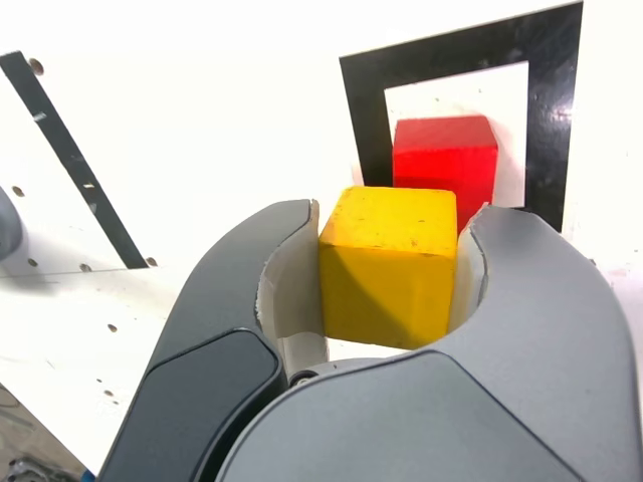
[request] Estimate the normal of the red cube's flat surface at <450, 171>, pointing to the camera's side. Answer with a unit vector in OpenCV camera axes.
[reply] (-0.23, 0.49, -0.84)
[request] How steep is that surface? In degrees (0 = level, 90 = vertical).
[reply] 4 degrees
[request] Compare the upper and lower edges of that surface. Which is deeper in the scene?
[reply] the lower edge
